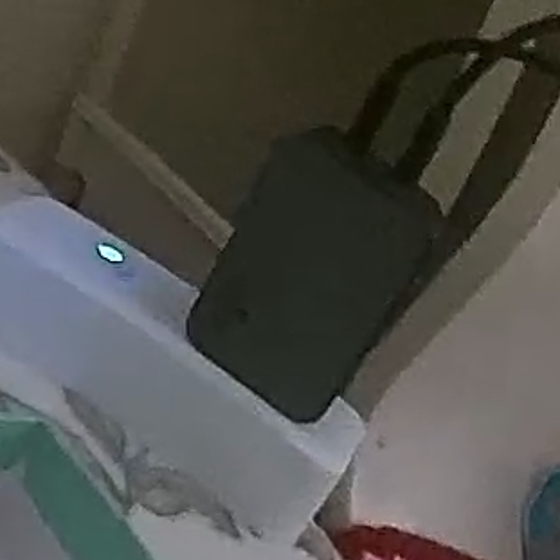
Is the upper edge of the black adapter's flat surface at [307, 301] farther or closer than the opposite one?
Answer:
closer
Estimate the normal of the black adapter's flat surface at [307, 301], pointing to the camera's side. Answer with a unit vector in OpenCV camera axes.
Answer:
[-0.24, 0.27, -0.93]
